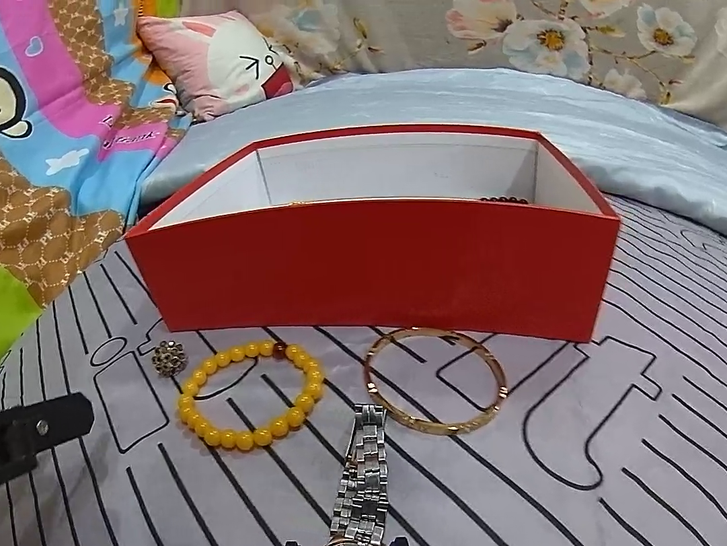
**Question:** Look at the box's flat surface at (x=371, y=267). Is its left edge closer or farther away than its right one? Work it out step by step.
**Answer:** Normal (right, down, forward): (-0.16, 0.54, -0.82)
Result: Farther away.

